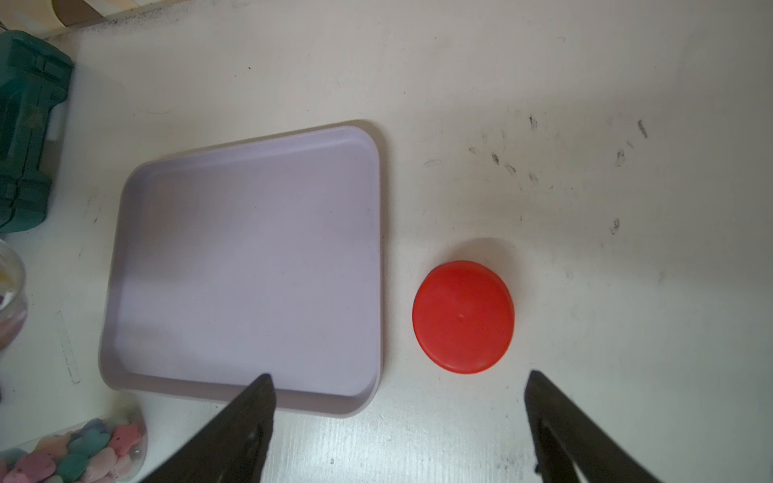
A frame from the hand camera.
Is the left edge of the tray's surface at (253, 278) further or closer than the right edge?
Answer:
further
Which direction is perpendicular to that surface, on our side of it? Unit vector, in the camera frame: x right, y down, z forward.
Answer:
[-0.29, -0.14, -0.95]
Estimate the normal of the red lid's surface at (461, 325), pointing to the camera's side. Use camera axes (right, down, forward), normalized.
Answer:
[-0.25, -0.13, -0.96]
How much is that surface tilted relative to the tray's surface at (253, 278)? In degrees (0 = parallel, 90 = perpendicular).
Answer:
2 degrees
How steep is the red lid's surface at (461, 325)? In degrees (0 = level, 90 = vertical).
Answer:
2 degrees
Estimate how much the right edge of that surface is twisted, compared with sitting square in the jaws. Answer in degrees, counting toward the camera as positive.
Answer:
13
